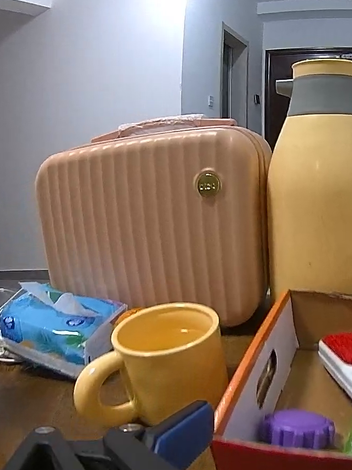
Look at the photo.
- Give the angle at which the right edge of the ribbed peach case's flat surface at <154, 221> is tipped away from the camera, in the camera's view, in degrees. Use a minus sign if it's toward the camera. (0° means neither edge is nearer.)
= -26
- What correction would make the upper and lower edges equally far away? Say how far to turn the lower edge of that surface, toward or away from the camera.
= Turn it toward the camera by 13°
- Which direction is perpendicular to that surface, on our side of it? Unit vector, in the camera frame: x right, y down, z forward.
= (-0.39, 0.23, -0.89)
